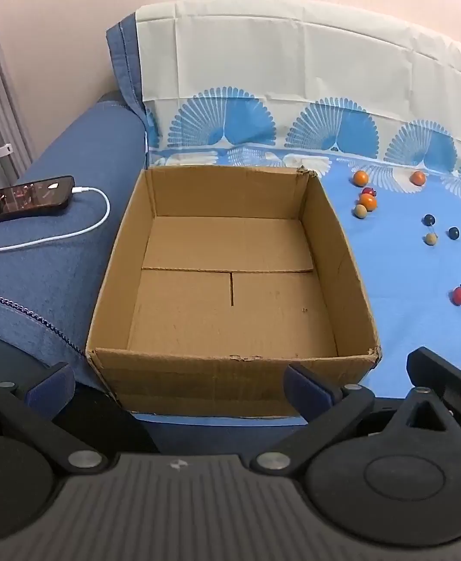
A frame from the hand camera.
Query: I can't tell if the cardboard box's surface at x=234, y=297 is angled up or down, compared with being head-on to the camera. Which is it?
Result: up
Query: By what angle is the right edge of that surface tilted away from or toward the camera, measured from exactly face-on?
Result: 4 degrees away
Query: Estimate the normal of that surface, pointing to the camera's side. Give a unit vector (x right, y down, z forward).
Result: x=0.04, y=-0.66, z=-0.75
